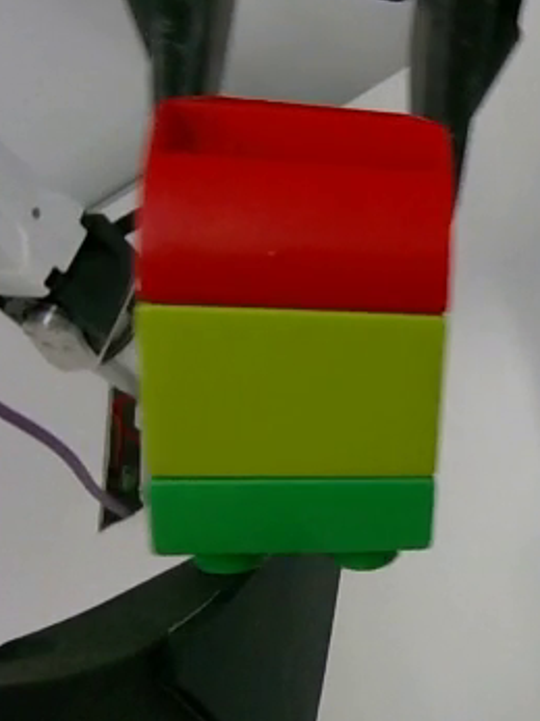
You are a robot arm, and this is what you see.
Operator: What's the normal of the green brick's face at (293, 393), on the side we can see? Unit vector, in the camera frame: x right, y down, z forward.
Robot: x=-0.12, y=0.26, z=-0.96
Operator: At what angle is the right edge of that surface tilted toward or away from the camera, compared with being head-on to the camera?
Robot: 5° toward
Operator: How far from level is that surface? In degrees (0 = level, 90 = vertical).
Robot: 59°
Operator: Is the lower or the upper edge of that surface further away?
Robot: lower
